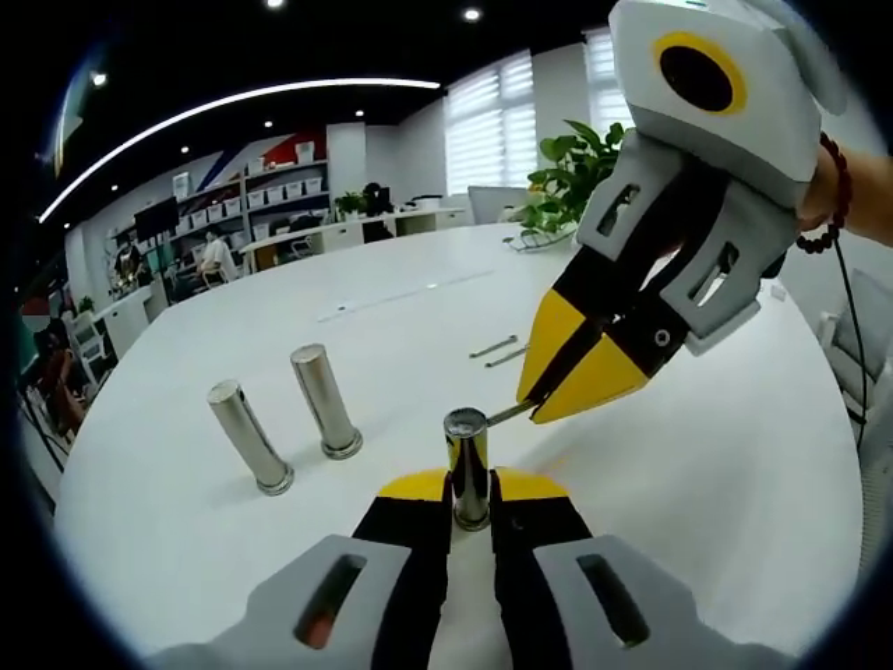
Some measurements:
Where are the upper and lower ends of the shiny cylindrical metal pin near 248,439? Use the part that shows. 218,383 and 284,491
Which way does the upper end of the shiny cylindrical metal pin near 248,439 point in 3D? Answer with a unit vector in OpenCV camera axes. x=-0.08, y=-0.89, z=-0.44
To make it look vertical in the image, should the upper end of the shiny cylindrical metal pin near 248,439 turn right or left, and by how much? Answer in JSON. {"turn": "right", "degrees": 31}
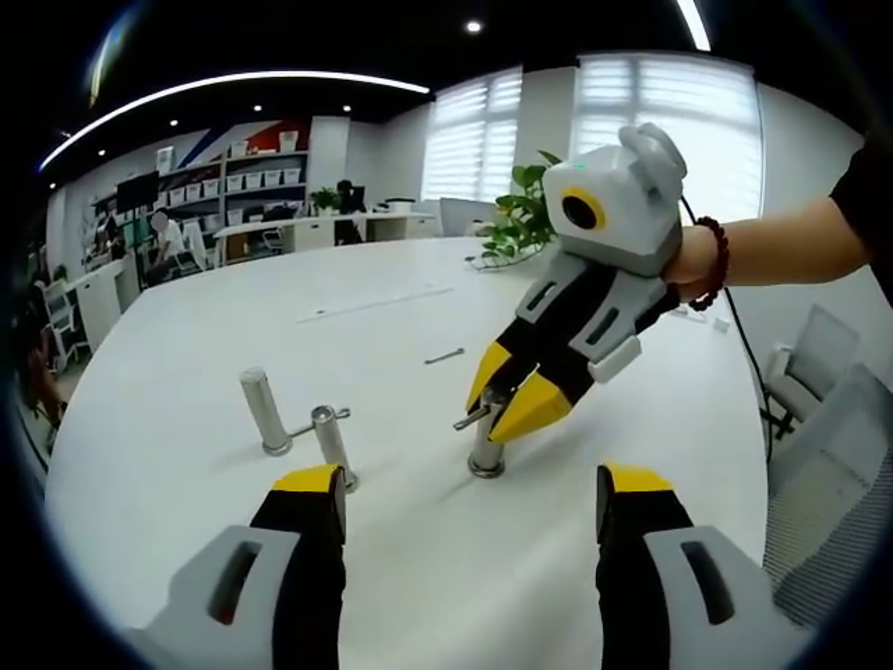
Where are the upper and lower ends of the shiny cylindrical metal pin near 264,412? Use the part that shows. 250,368 and 282,454
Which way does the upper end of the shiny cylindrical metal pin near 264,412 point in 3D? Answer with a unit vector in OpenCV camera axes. x=0.05, y=-0.90, z=-0.43
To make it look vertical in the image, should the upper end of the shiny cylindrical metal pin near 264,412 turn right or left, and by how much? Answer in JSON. {"turn": "right", "degrees": 21}
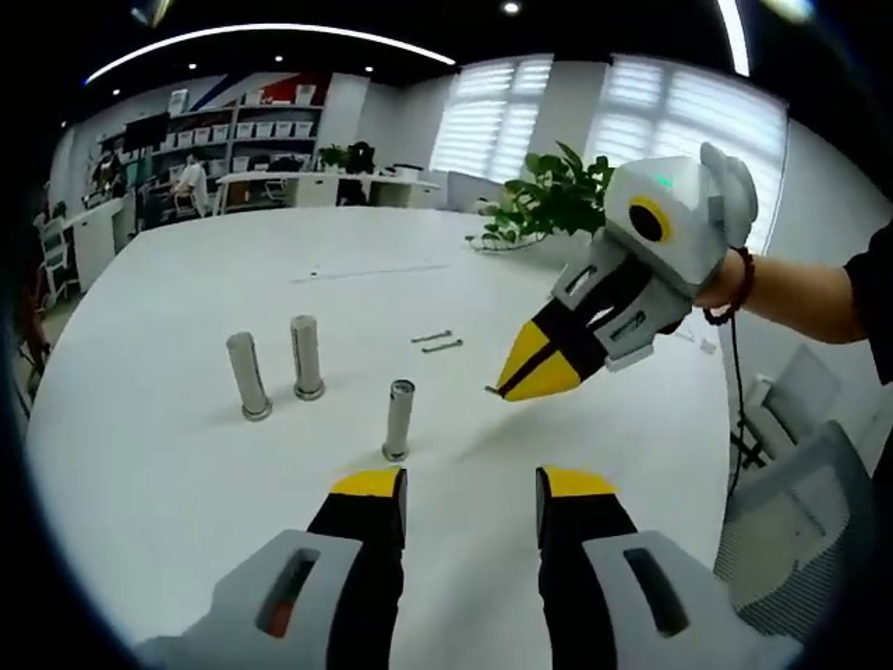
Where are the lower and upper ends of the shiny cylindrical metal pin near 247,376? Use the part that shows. 261,419 and 237,333
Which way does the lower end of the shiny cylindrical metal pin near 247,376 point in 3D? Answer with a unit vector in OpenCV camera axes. x=-0.18, y=0.84, z=0.51
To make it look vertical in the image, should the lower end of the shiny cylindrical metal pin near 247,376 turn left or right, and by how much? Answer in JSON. {"turn": "left", "degrees": 16}
